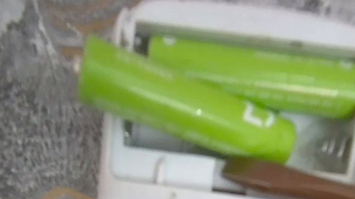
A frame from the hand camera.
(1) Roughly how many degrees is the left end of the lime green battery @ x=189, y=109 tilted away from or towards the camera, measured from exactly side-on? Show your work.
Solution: Ends: left x=79, y=68; right x=292, y=148
Axis, right to left (right, down, forward): x=-0.94, y=-0.30, z=-0.15
Result: 12 degrees towards the camera
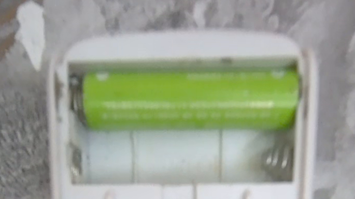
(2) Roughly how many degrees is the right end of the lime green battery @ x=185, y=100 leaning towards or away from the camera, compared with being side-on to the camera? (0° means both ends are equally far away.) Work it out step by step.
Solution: Ends: right x=298, y=99; left x=73, y=102
Axis, left to right (right, down, forward): x=1.00, y=-0.01, z=-0.09
Result: 4 degrees towards the camera
